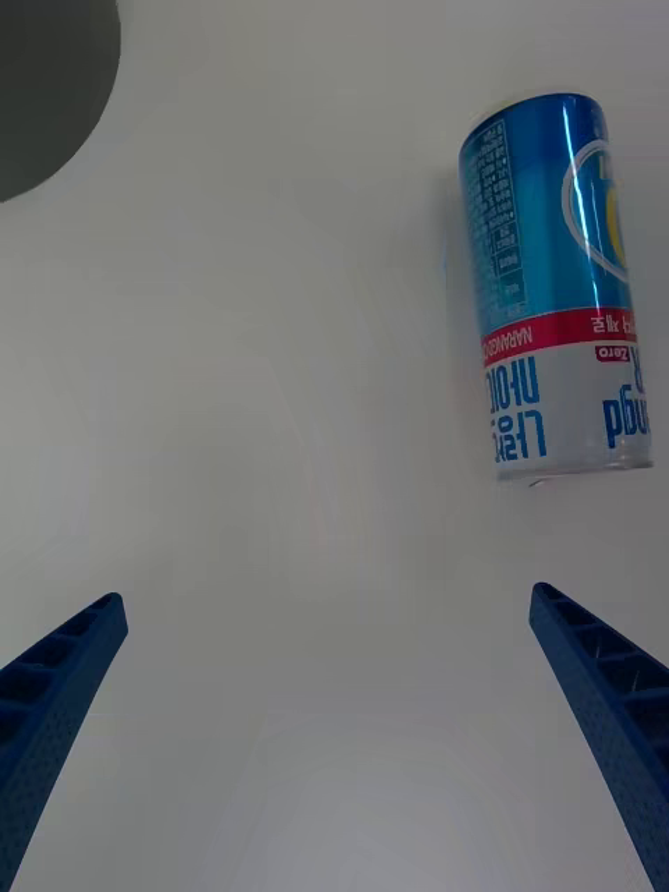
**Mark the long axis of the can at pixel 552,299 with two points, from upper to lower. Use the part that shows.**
529,100 and 570,476

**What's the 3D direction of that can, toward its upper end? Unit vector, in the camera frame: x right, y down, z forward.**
[-0.08, -0.99, 0.07]

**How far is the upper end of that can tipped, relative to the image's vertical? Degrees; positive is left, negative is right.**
6

